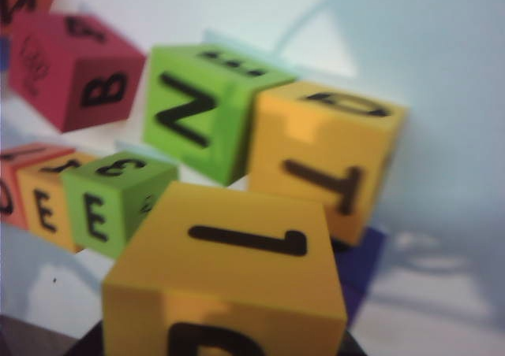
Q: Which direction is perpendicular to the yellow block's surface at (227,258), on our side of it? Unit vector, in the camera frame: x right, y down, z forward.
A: [0.12, -0.91, -0.40]
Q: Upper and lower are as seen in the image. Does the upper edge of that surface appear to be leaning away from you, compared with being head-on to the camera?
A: yes
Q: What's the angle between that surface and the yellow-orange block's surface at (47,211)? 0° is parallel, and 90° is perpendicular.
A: 89°
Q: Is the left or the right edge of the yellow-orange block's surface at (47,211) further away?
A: left
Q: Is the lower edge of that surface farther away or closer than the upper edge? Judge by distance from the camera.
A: farther away
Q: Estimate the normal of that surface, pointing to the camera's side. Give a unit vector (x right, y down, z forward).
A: [-0.47, 0.33, -0.82]
